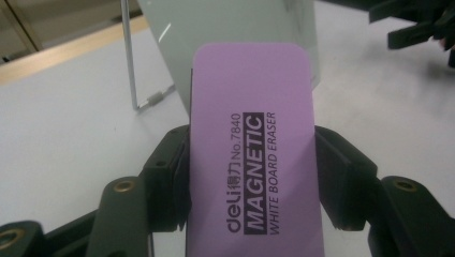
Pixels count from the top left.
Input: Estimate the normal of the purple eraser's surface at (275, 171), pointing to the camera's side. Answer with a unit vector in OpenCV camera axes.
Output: [0.03, -0.18, -0.98]
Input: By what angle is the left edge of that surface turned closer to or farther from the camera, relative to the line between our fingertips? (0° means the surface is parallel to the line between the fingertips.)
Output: closer by 2 degrees
